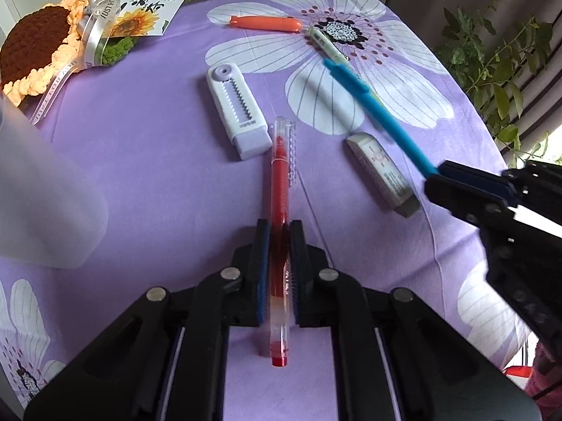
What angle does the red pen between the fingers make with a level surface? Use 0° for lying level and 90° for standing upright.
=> 1°
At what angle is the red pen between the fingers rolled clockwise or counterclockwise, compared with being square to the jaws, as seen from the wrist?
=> 1° CW
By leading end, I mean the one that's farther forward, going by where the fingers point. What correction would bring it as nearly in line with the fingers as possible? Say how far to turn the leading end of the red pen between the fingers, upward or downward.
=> Turn it 50° down
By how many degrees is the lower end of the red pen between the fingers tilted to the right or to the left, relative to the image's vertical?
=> 1° left
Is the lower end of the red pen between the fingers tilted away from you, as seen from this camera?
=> Nope
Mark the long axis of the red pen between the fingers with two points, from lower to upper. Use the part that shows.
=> <277, 366> and <281, 117>
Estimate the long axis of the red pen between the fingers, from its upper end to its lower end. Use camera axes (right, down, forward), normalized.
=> x=-0.01, y=0.97, z=-0.25
